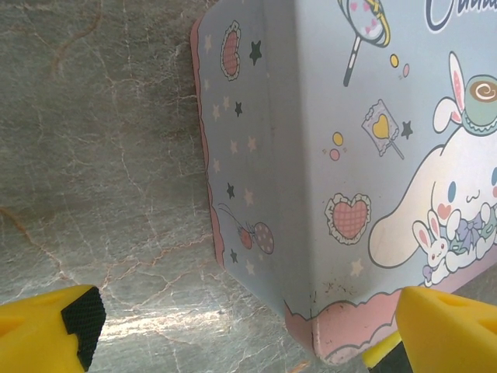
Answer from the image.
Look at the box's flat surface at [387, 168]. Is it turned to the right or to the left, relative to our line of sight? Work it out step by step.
Normal (right, down, forward): (0.51, 0.15, -0.84)
Result: To the right
